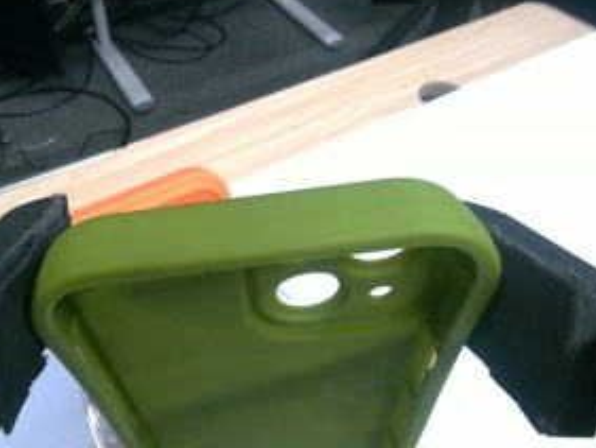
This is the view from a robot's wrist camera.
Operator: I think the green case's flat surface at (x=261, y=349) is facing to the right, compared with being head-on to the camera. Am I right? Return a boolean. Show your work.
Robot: Normal (right, down, forward): x=0.18, y=0.66, z=-0.73
Result: True
